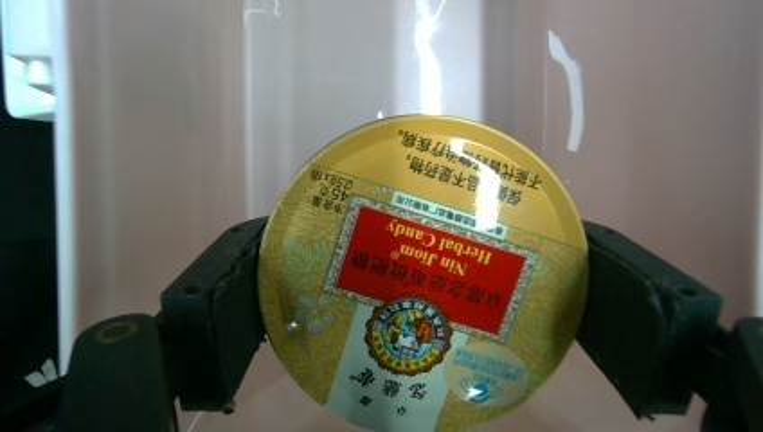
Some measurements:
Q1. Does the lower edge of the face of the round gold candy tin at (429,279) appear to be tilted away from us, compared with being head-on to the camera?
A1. Yep.

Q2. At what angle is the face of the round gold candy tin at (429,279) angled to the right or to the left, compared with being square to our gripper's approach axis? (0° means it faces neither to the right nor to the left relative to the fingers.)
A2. To the right by 2 degrees.

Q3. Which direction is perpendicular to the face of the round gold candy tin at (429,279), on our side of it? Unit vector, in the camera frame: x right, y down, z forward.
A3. [0.03, 0.13, -0.99]

